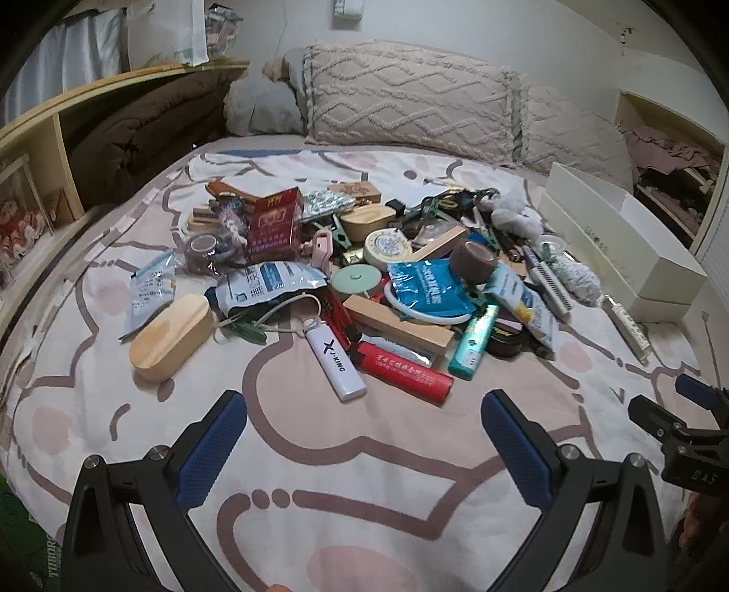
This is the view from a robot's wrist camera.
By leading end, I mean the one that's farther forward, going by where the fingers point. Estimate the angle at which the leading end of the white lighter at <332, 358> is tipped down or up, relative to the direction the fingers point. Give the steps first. Ends: upper <309, 318>; lower <356, 398>
Axis, lower to upper (right, down, forward): x=-0.49, y=-0.60, z=0.64
Fingers: x=-0.02, y=-0.21, z=0.98
Result: Up by 30°
